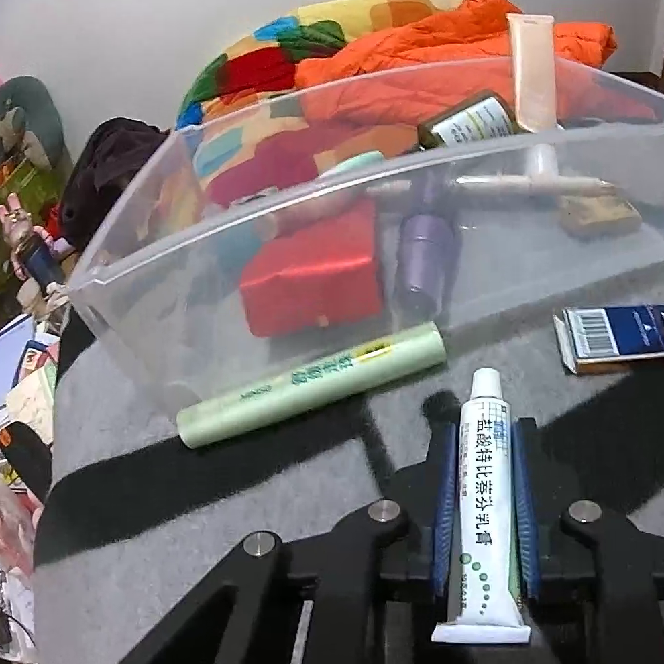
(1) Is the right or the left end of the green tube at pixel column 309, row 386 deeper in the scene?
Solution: left
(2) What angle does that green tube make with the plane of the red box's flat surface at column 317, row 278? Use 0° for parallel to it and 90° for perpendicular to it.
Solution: 0 degrees
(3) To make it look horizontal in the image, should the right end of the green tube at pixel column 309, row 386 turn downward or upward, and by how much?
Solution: turn it 21 degrees down
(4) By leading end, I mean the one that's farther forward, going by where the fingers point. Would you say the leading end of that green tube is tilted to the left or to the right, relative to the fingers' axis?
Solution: right
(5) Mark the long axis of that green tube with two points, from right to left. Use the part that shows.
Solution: column 441, row 336 and column 179, row 436
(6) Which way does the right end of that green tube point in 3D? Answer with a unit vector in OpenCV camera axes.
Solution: x=0.94, y=-0.34, z=-0.09
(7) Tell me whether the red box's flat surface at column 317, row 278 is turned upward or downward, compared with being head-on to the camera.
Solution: down
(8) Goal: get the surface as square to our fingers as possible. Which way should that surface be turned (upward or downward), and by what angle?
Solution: turn it 33 degrees up
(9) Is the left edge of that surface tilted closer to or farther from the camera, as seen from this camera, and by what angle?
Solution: 10 degrees closer
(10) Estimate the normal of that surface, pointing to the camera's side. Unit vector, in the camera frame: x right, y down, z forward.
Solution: x=0.18, y=0.69, z=-0.70
